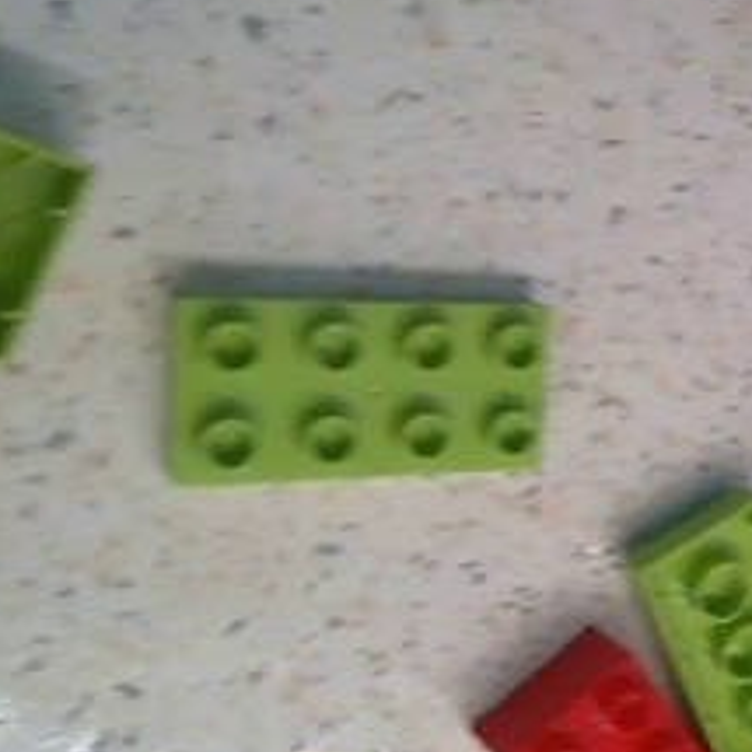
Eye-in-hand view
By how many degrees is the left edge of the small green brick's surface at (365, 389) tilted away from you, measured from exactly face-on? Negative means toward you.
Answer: -15
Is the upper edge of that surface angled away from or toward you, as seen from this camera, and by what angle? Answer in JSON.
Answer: {"direction": "toward", "degrees": 7}
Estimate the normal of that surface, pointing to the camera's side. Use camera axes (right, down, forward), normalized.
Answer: (0.26, 0.10, -0.96)
